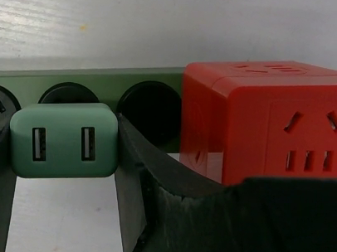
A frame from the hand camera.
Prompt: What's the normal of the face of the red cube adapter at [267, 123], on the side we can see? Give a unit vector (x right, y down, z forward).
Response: x=0.21, y=0.22, z=-0.95

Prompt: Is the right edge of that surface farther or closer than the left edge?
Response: Farther.

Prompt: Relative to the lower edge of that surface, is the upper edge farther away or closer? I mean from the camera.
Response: Closer.

